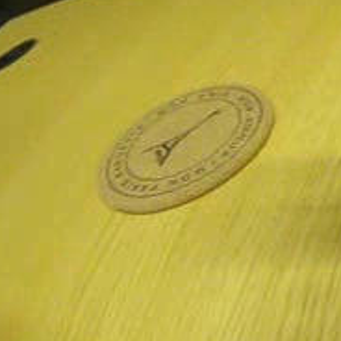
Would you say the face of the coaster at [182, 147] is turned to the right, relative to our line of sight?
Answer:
No
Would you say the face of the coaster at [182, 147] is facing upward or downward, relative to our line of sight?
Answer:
Upward
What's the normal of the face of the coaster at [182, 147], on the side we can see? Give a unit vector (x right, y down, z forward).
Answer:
x=-0.45, y=-0.69, z=-0.56
